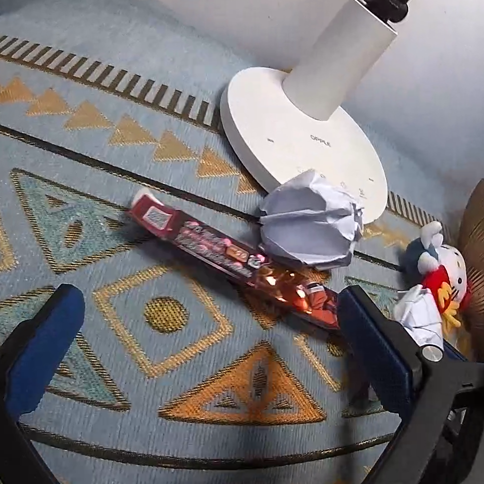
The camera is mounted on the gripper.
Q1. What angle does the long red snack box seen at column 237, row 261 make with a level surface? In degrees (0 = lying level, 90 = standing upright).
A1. 3 degrees

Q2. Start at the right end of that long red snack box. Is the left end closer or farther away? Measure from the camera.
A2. closer

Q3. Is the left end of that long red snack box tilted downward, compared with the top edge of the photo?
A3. no

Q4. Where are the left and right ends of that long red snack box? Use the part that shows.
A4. column 133, row 200 and column 343, row 319

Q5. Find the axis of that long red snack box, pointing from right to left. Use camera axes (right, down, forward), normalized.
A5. x=-0.82, y=-0.49, z=-0.31

